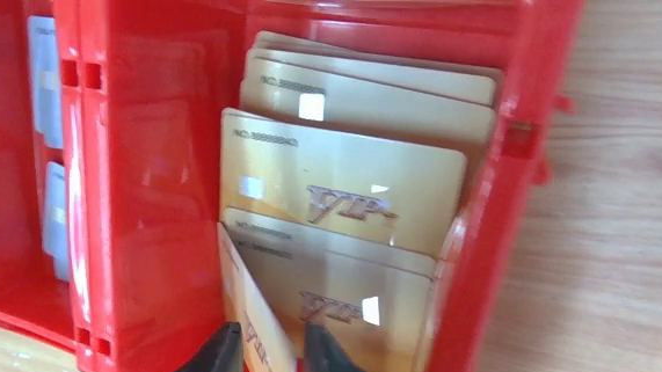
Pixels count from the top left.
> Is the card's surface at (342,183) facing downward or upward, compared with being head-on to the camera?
down
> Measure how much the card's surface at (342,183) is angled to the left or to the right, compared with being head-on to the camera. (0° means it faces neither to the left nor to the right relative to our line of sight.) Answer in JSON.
{"direction": "left", "degrees": 18}
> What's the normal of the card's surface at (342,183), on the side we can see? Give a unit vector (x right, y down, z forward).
x=-0.31, y=0.28, z=-0.91
